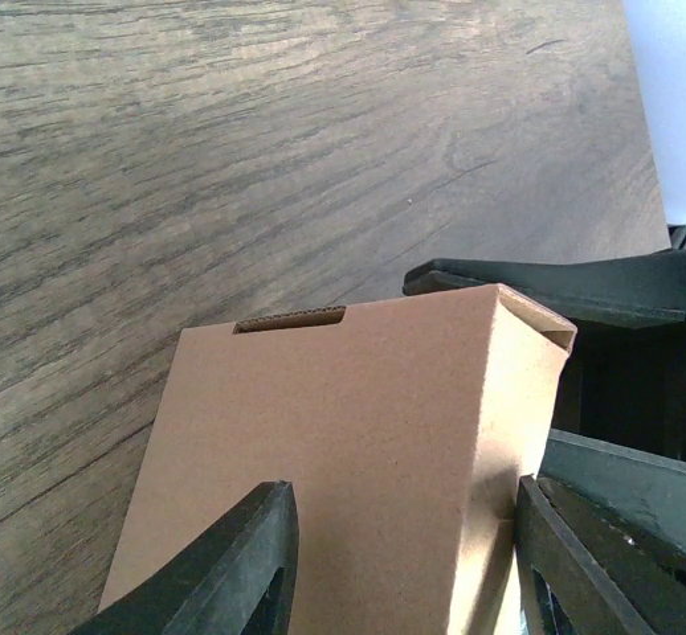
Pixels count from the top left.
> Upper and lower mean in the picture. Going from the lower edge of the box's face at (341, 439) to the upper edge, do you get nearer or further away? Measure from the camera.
Further away.
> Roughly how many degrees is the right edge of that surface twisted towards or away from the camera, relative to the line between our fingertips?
Towards the camera by 40 deg.
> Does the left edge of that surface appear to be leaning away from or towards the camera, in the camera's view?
Away from the camera.
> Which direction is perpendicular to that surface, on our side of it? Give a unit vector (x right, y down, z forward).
x=-0.73, y=-0.32, z=-0.61
